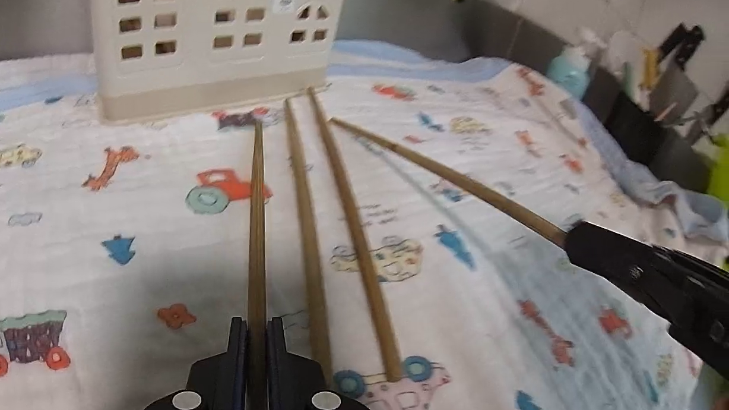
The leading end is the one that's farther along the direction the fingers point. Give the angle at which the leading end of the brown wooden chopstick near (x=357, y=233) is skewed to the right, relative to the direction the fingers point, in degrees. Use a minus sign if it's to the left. -4
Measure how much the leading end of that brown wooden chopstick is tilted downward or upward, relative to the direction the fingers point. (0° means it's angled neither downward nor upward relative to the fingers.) 35 degrees upward
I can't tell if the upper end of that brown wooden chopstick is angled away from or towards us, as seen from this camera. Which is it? away from us
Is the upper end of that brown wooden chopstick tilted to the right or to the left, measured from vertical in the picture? to the left
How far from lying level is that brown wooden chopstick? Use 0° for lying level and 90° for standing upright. 1 degree
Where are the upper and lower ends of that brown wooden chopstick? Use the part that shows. (x=309, y=87) and (x=394, y=381)
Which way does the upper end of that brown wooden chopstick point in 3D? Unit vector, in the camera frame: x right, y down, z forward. [-0.24, -0.71, 0.66]
